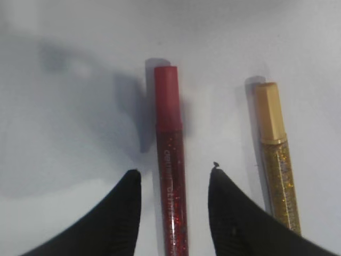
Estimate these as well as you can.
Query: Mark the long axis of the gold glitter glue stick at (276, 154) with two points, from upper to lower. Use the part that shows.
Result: (265, 83) and (287, 233)
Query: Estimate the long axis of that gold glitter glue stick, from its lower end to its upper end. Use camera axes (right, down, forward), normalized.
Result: [-0.23, -0.93, -0.28]
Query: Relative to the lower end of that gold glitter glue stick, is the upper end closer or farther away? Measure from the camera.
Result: closer
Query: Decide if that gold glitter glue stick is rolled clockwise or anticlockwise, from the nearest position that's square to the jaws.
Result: anticlockwise
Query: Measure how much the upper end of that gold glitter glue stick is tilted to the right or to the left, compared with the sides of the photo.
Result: 8 degrees to the left
